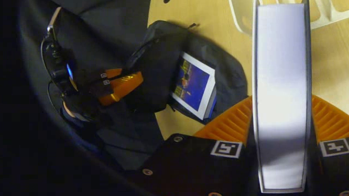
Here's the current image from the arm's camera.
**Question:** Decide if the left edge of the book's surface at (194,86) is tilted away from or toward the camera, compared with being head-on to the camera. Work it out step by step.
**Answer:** Normal (right, down, forward): (-0.79, 0.15, -0.59)
Result: away from the camera

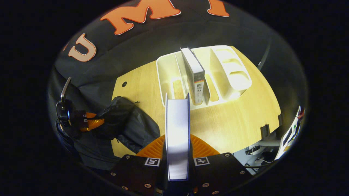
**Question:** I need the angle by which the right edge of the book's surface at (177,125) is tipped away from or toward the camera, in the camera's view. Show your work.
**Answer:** Normal (right, down, forward): (0.03, -0.37, -0.93)
Result: away from the camera by 4 degrees

